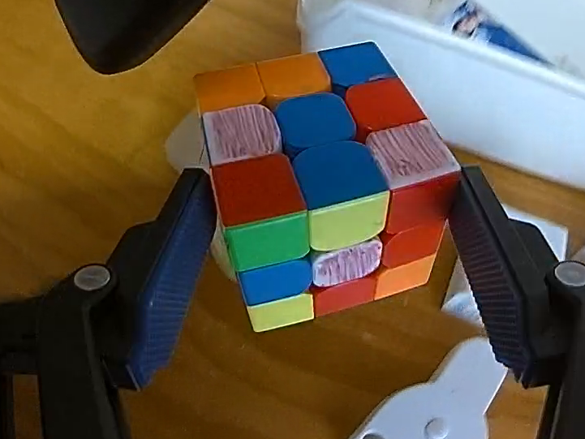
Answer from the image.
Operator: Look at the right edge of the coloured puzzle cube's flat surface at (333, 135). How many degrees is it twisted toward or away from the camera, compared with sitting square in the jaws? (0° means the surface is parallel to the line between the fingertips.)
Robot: 1 degree toward the camera
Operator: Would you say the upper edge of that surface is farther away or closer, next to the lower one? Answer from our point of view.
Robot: farther away
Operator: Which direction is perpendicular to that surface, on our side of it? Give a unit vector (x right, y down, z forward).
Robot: (-0.07, -0.51, -0.86)
